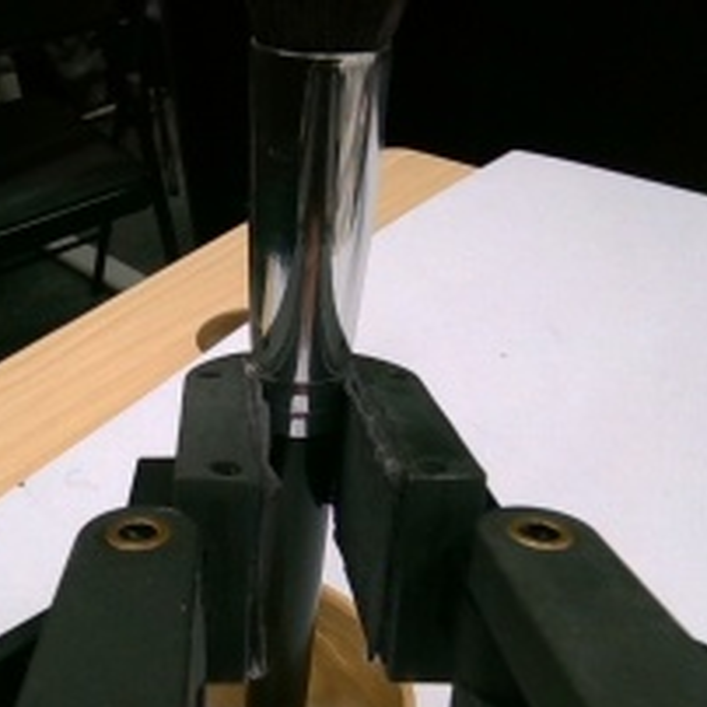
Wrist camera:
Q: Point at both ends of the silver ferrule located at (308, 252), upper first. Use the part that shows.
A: (321, 50) and (296, 436)
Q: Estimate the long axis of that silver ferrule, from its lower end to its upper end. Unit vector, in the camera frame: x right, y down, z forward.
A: x=0.09, y=-0.84, z=-0.54
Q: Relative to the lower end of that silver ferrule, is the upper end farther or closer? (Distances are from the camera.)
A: closer
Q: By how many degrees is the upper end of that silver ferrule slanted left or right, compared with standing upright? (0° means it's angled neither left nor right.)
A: right by 4°
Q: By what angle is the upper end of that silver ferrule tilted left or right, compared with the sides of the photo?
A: right by 4°
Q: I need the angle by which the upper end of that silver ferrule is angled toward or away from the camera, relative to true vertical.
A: away by 5°
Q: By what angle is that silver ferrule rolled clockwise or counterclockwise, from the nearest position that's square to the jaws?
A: clockwise by 1°
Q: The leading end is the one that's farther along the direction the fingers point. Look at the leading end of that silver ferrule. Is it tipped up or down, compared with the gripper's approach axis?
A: down
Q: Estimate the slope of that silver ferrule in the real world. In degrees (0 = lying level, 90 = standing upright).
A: 84°
